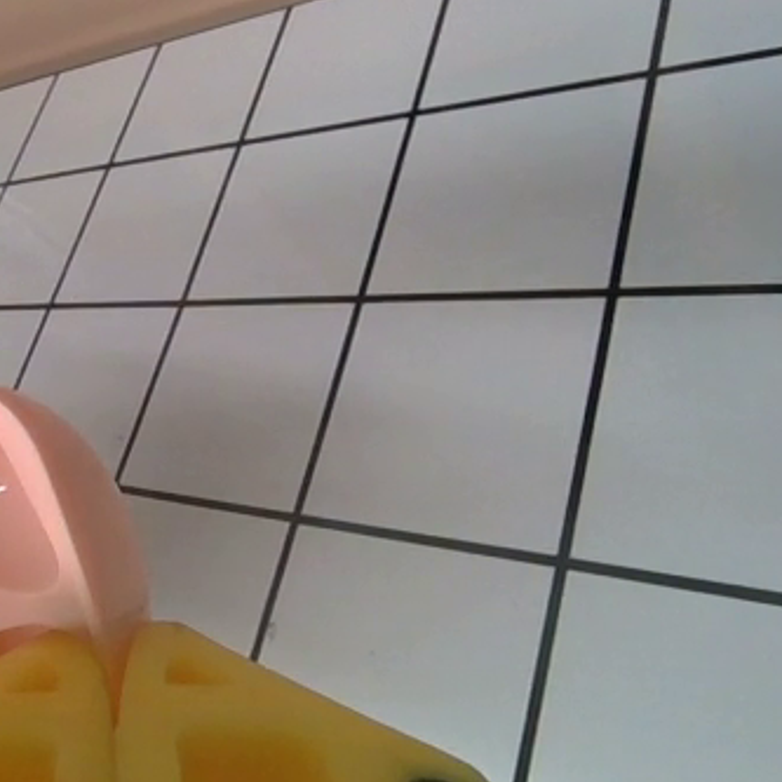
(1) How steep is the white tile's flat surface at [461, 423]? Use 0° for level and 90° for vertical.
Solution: 0 deg
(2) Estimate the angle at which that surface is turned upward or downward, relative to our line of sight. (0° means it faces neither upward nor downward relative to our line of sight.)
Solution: up by 27 deg
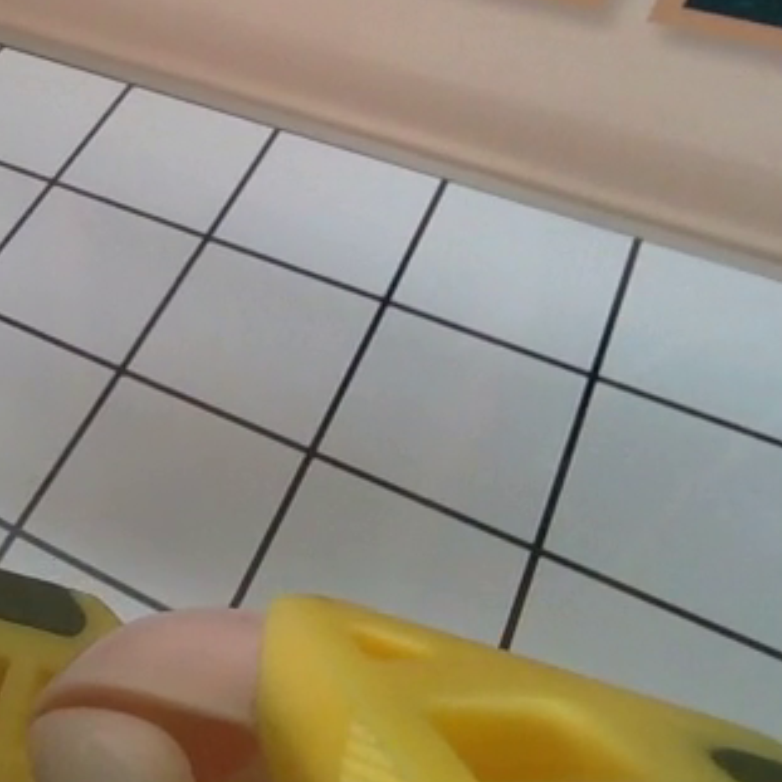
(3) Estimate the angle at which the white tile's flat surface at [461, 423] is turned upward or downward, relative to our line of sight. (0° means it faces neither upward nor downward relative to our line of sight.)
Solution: up by 33 deg
